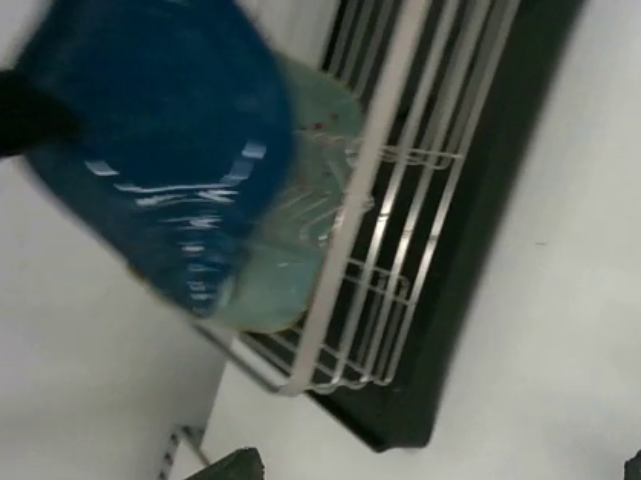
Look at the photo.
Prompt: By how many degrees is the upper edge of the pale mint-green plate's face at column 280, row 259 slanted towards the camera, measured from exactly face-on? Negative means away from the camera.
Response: 3

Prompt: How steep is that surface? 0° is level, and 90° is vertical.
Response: 74 degrees

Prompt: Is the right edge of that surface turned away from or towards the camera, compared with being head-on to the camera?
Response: away

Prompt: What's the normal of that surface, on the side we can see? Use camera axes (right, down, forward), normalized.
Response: x=0.24, y=0.02, z=-0.97

